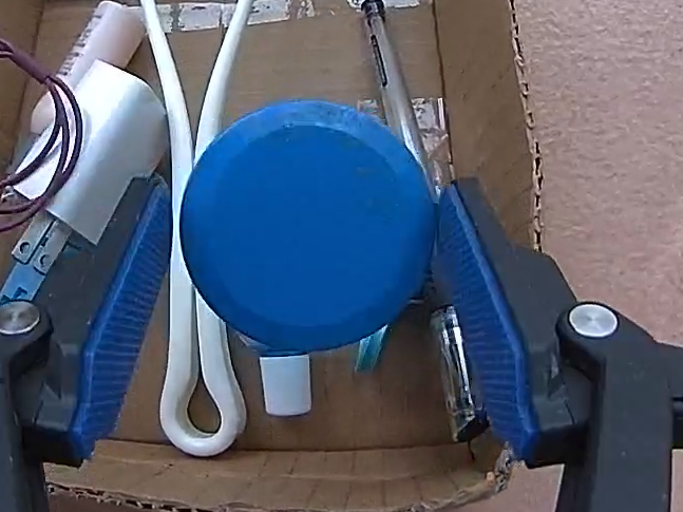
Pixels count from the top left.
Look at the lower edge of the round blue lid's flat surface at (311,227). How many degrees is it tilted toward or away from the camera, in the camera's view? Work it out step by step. Normal (right, down, forward): [0.03, 0.16, -0.99]
Result: 7° away from the camera
